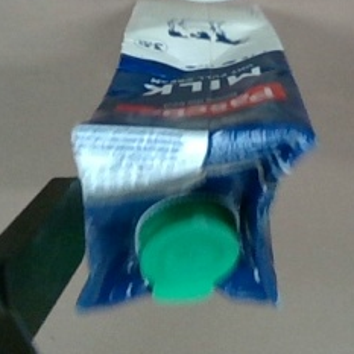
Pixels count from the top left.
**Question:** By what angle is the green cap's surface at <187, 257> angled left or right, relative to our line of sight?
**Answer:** 3° right

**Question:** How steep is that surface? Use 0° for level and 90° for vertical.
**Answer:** 4°

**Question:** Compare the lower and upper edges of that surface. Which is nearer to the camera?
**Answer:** The upper edge

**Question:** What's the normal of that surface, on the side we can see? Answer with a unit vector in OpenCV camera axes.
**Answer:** [0.02, 0.47, -0.88]

